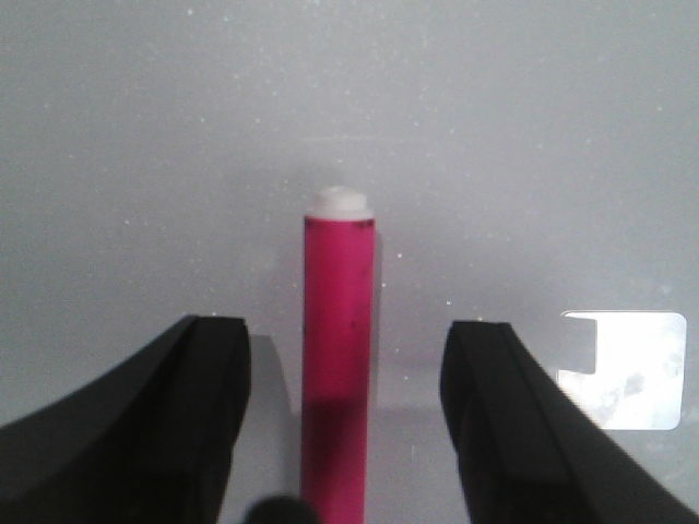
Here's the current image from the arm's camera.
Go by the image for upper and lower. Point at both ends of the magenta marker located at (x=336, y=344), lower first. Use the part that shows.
(x=333, y=523) and (x=338, y=187)
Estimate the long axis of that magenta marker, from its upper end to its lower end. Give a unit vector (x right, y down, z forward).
x=-0.02, y=0.97, z=0.24
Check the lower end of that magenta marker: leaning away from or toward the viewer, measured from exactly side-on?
away from the viewer
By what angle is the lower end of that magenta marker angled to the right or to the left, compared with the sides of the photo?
1 degree to the left
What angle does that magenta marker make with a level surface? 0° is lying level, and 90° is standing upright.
4 degrees
